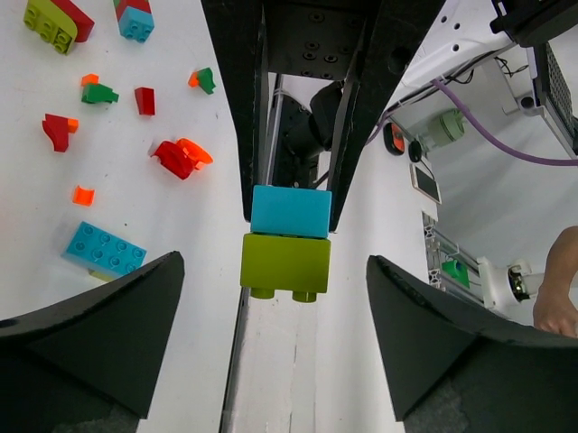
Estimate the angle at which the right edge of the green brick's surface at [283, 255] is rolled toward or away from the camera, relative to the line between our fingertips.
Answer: 2° toward the camera.
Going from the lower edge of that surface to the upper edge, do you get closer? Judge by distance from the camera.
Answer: No.
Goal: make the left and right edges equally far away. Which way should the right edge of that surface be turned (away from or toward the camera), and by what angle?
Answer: Turn it 3° away from the camera.
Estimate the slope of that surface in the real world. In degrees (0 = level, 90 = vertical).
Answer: 45°.
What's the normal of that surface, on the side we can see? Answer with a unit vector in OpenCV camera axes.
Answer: [-0.03, -0.38, -0.92]
